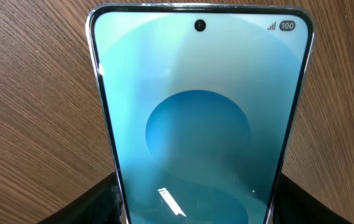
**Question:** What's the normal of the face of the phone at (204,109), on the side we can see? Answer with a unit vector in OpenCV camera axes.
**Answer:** (-0.11, 0.40, -0.91)

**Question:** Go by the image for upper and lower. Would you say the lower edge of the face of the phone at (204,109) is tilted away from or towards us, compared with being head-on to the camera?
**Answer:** away

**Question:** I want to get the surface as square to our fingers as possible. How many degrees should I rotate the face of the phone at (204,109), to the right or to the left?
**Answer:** 0 degrees

